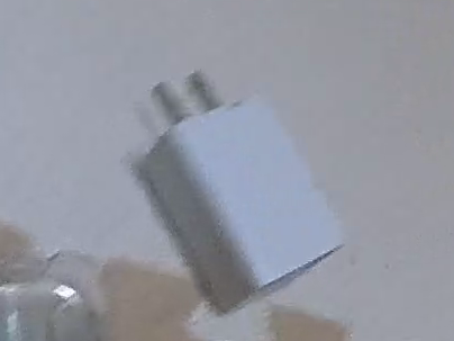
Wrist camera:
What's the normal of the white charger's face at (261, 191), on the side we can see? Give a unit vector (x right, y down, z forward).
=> [0.43, -0.45, -0.78]
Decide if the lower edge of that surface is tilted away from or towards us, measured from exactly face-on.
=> towards us
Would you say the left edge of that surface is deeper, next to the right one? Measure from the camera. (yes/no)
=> no
